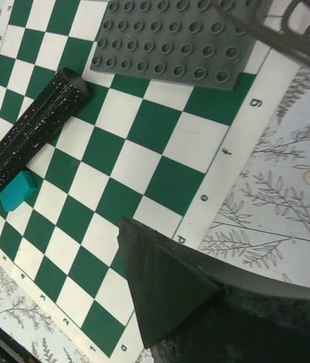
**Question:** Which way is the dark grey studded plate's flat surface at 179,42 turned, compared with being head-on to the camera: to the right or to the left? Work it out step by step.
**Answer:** Normal (right, down, forward): [-0.43, -0.04, -0.90]
Result: left

